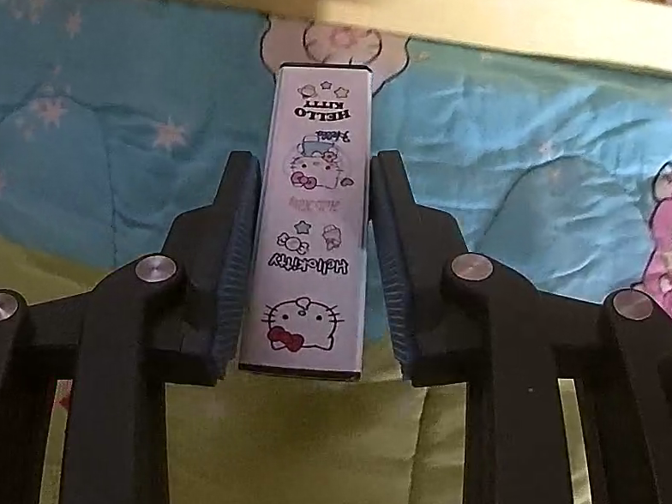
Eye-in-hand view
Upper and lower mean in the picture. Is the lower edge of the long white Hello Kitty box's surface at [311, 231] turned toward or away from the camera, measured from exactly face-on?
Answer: toward
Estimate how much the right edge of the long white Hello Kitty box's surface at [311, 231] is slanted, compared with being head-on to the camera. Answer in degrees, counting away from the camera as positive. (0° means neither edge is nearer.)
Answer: -2
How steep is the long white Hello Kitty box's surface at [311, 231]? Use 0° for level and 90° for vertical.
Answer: 2°
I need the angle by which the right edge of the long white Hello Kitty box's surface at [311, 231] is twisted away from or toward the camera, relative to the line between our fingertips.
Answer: toward by 2°
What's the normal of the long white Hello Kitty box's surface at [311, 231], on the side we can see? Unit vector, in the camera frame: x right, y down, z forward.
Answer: [0.00, -0.26, -0.97]
